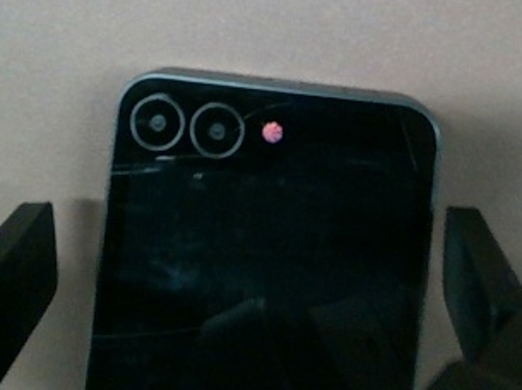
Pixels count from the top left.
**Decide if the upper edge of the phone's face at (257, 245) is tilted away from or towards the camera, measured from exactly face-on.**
Towards

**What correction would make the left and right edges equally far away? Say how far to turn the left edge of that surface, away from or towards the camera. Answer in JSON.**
{"turn": "towards", "degrees": 6}

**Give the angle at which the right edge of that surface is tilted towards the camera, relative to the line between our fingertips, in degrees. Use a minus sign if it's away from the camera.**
3

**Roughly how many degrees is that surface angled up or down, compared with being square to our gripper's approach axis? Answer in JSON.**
{"direction": "up", "degrees": 9}

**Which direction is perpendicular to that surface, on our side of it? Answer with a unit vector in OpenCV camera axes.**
x=-0.10, y=0.26, z=-0.96

